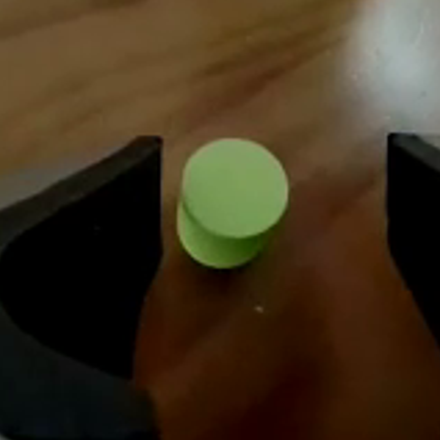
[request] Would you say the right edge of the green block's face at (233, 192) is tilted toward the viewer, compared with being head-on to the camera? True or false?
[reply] False
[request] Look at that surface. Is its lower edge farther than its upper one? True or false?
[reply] False
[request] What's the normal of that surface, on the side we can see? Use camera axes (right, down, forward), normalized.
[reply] (0.11, -0.24, -0.96)
